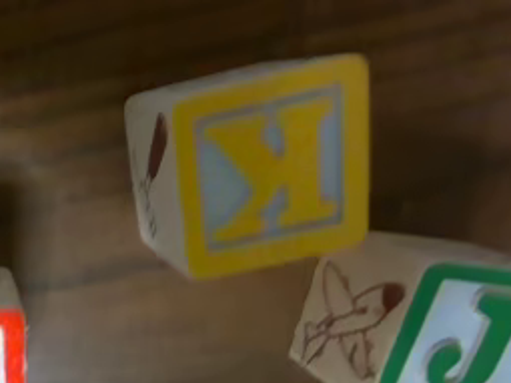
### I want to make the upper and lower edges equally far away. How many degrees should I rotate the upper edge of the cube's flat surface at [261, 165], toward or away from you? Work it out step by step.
Normal (right, down, forward): [0.38, 0.13, -0.91]
Result: Turn it away from me by 6 degrees.

